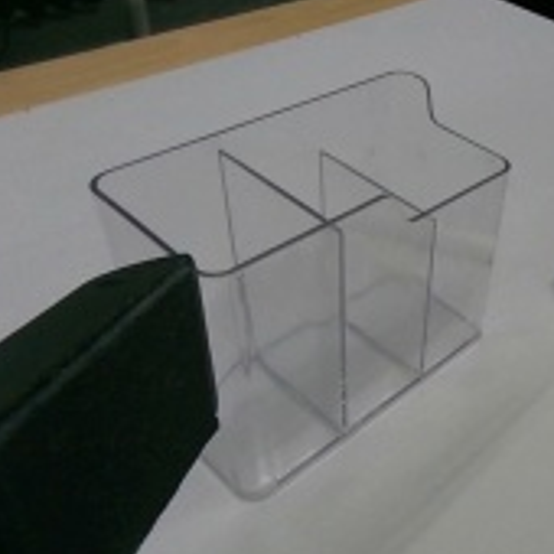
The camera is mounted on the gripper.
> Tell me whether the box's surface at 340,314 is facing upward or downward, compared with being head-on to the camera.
Down
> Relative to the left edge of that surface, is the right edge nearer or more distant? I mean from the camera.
More distant
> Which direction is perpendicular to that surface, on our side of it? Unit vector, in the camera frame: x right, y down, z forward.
x=0.60, y=0.50, z=-0.63
